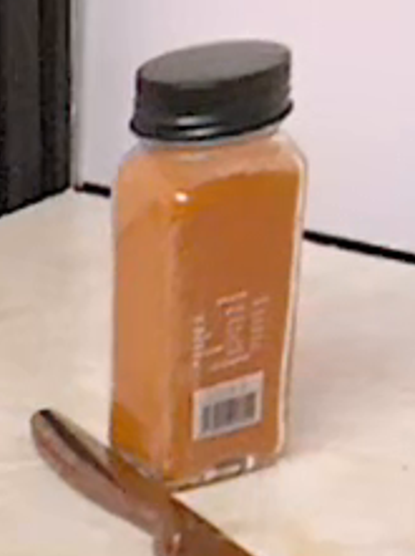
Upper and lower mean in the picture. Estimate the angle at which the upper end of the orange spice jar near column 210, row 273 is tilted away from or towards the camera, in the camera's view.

15 degrees towards the camera

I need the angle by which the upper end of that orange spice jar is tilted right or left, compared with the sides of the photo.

2 degrees right

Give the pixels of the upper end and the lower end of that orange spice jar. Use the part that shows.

column 219, row 42 and column 201, row 485

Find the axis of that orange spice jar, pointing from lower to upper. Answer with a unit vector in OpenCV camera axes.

x=-0.02, y=-0.96, z=-0.26

